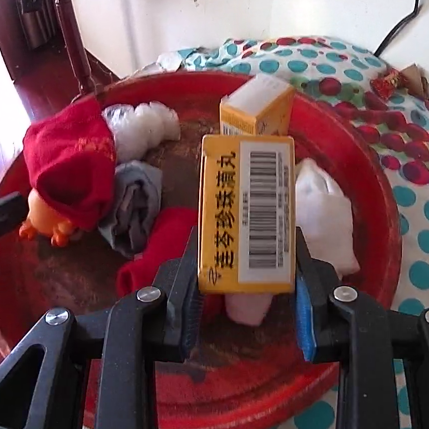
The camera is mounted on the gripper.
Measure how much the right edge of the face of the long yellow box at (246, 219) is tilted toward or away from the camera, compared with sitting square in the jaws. 5 degrees away
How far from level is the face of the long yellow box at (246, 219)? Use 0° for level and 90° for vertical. 30 degrees
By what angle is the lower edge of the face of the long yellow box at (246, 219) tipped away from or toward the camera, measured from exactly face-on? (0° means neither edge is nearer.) 3 degrees toward
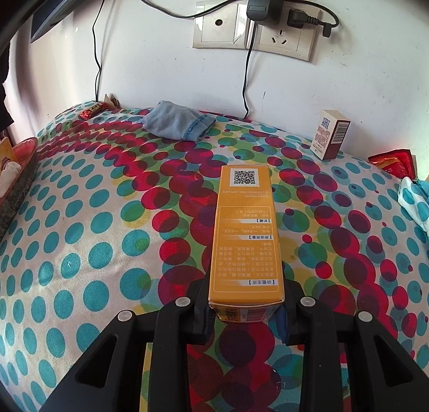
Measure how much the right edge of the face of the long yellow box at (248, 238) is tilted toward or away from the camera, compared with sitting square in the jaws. 1 degree away
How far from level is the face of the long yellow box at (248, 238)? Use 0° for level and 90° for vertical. 5 degrees
